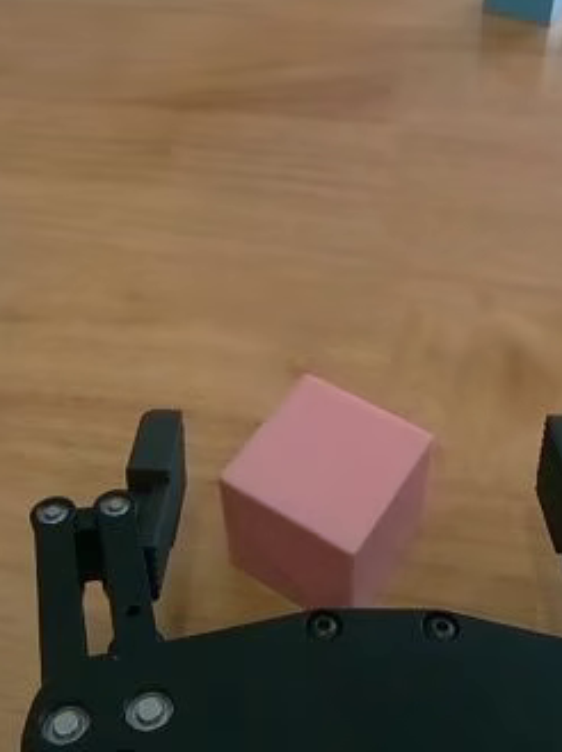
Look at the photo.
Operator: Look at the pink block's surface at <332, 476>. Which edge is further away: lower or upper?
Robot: the upper edge
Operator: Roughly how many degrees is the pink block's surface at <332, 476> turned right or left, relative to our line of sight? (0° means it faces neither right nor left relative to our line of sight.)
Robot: 0 deg
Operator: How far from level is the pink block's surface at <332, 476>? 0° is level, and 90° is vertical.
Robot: 1 deg
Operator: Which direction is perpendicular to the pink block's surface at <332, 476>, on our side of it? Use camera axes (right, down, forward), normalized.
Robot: x=-0.04, y=-0.65, z=-0.76
